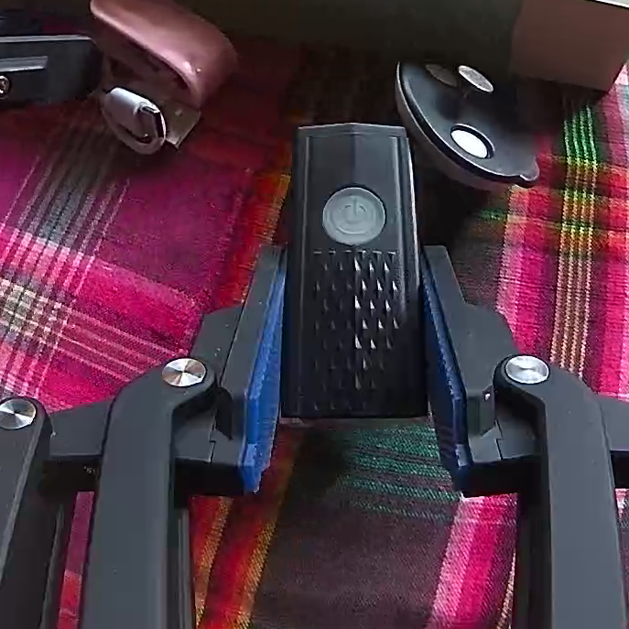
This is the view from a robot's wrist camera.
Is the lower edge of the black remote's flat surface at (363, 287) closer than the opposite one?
yep
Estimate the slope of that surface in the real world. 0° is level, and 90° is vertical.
3°
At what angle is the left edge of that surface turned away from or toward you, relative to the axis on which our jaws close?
2° away from me
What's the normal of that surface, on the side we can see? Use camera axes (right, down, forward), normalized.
[-0.08, -0.31, -0.95]
